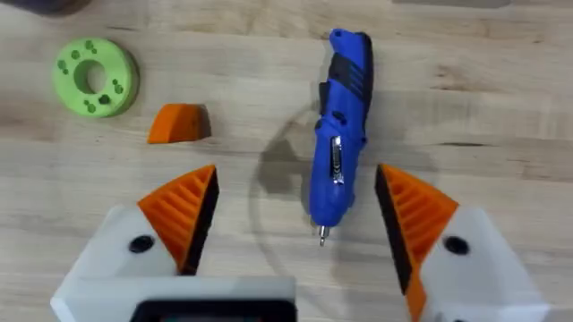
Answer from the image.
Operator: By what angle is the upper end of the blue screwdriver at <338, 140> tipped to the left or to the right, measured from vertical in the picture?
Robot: 9 degrees right
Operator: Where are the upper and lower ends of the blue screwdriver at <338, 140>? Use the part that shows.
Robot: <356, 30> and <321, 245>
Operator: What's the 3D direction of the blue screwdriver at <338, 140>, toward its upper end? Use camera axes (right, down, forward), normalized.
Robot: x=0.15, y=-0.99, z=-0.05
